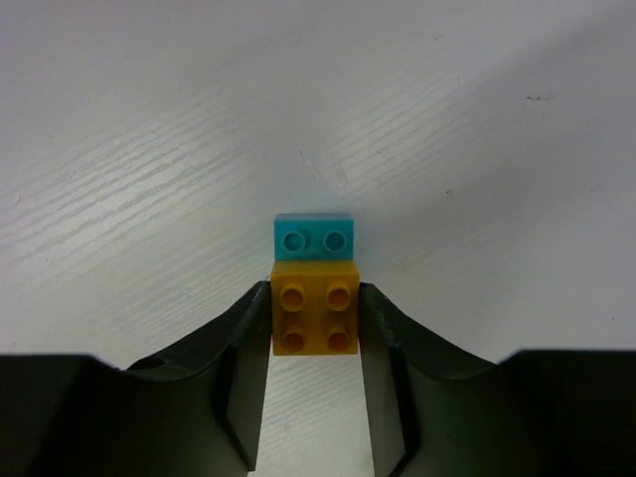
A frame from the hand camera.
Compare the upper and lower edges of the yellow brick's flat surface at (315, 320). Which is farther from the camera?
the lower edge
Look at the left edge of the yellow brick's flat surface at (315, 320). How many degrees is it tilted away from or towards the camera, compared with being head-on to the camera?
0°
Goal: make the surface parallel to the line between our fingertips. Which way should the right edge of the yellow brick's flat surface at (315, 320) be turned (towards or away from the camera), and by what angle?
turn it towards the camera by 1°
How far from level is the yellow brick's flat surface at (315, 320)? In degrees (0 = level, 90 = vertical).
2°
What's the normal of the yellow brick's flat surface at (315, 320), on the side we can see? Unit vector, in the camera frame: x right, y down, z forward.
(0.01, 0.19, -0.98)
